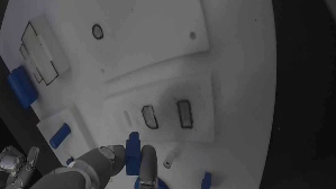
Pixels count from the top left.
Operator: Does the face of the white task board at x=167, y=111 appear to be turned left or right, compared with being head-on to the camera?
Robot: left
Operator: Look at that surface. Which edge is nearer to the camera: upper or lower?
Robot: upper
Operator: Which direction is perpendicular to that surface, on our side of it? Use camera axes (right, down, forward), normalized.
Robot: (-0.28, 0.43, -0.86)
